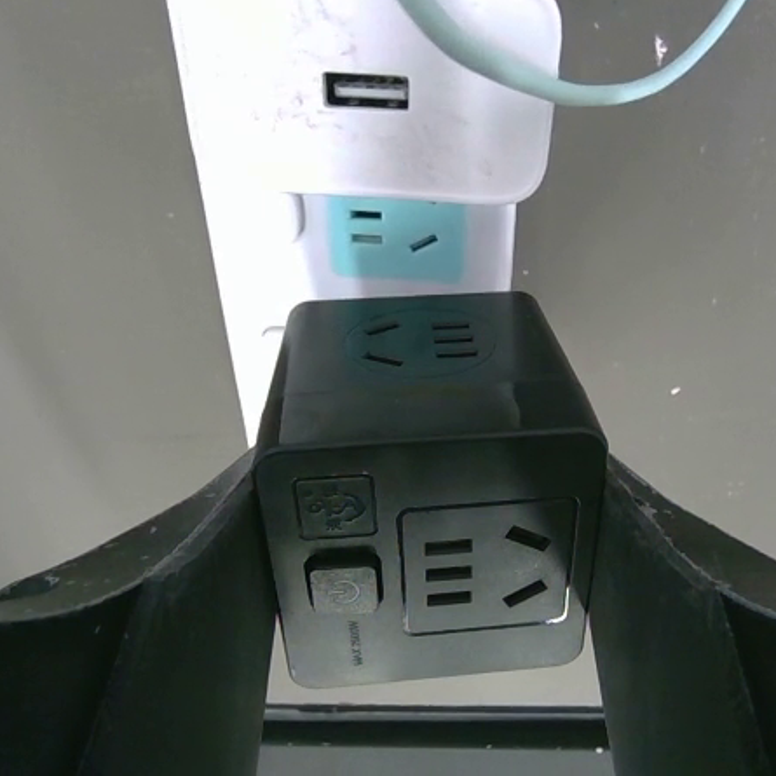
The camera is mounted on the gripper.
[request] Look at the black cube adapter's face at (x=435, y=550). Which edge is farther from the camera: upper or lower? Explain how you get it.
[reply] Normal (right, down, forward): (0.01, 0.49, -0.87)
Result: the lower edge
